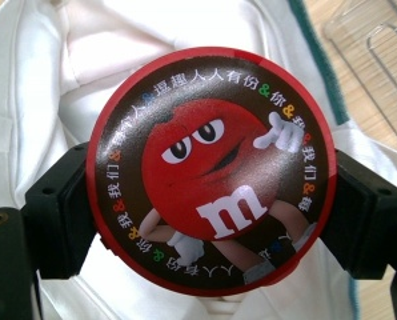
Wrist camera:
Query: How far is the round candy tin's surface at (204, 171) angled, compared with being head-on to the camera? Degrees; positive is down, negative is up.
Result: 7
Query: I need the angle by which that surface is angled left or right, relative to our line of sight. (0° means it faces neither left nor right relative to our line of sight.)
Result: 3 degrees right.
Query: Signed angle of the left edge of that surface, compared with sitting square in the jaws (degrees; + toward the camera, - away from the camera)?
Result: -1
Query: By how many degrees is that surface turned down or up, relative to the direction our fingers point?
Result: 12 degrees up.
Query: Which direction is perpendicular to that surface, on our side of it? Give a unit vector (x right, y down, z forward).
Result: x=0.03, y=0.09, z=-1.00
